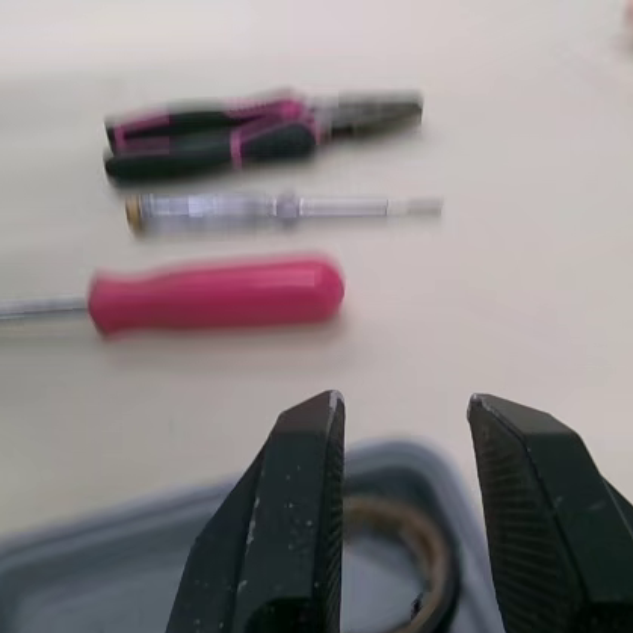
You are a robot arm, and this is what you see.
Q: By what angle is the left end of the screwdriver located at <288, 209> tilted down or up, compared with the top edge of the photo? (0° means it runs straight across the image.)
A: 1° down.
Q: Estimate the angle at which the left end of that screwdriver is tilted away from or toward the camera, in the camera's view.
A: 2° toward.
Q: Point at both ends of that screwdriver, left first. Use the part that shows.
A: <126, 213> and <441, 206>
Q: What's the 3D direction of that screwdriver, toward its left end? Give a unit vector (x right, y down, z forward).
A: x=-1.00, y=0.05, z=-0.08
